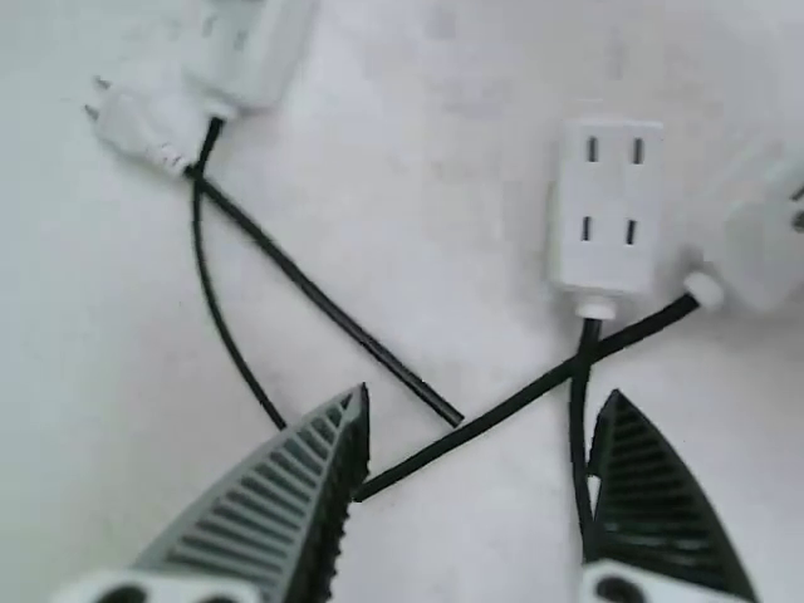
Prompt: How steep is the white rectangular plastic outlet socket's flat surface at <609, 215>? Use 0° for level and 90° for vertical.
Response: 7°

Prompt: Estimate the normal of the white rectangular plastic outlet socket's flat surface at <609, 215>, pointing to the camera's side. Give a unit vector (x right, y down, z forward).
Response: (-0.16, 0.06, -0.98)

